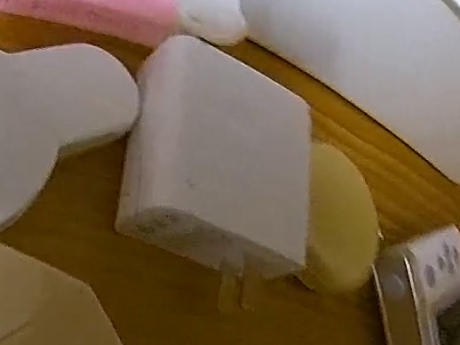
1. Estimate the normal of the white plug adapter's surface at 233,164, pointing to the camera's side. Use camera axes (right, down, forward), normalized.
x=0.61, y=-0.28, z=-0.74
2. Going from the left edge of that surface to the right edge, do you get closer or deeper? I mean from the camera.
deeper
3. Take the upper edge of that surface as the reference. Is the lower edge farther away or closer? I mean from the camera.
closer
